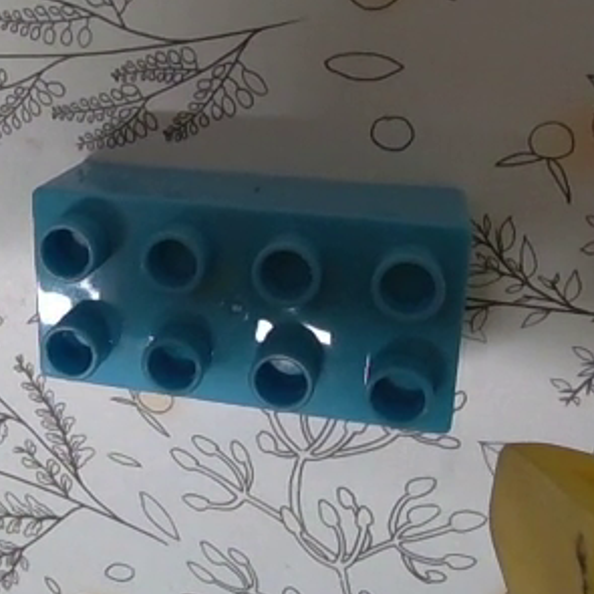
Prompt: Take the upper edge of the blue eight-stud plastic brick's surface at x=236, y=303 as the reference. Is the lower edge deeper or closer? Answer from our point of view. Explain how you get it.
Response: Normal (right, down, forward): (-0.13, 0.37, -0.92)
Result: deeper

